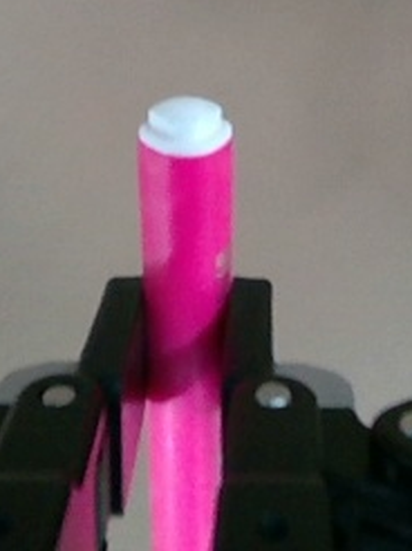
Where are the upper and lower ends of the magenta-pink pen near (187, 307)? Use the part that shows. (189, 97) and (184, 550)
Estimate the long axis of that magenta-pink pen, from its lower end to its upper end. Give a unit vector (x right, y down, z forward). x=0.01, y=-0.83, z=-0.56
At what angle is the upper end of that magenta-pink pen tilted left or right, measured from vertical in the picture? 1 degree right
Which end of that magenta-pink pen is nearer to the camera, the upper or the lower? the upper end
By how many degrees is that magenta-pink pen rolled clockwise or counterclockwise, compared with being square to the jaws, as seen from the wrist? 3 degrees clockwise
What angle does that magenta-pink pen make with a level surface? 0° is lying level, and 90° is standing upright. 1 degree
